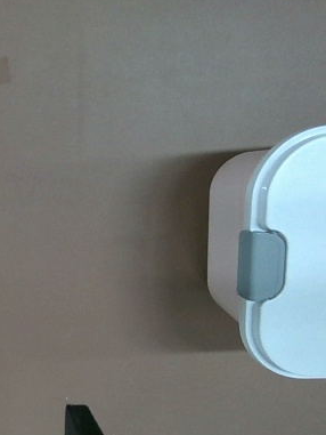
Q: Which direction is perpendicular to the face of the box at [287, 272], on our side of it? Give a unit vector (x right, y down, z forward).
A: x=0.36, y=0.14, z=-0.92
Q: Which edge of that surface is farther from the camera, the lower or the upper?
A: The lower edge
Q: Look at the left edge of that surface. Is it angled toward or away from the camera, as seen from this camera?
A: Toward the camera
